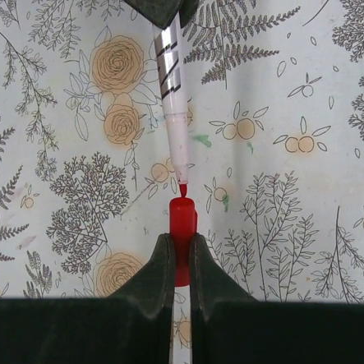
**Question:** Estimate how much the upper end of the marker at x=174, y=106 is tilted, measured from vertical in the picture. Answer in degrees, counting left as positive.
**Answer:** 7

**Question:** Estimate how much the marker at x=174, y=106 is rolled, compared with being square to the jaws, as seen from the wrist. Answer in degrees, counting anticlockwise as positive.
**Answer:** 7

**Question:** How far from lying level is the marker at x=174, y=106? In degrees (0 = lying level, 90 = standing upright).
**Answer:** 24 degrees

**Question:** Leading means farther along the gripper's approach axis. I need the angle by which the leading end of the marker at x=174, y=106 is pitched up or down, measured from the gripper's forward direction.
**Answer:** up by 63 degrees

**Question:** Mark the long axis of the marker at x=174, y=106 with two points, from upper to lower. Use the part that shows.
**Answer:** x=163, y=16 and x=184, y=184

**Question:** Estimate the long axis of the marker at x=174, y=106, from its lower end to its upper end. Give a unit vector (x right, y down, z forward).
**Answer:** (-0.12, -0.94, -0.33)

